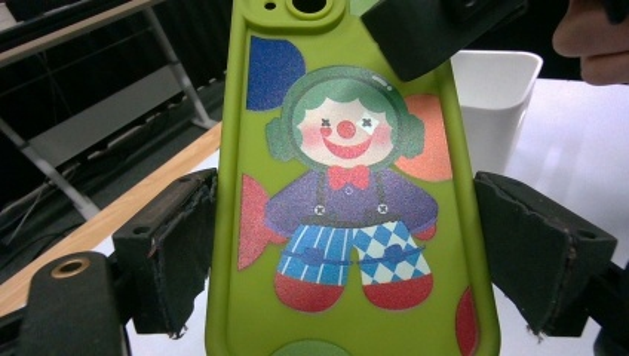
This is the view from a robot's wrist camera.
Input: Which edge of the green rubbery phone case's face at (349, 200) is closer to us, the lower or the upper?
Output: Lower.
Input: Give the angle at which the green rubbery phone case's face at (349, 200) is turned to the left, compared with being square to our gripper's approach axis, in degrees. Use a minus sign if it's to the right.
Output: 0
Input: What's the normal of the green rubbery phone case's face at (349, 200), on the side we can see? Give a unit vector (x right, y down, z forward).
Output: (0.01, -0.31, -0.95)
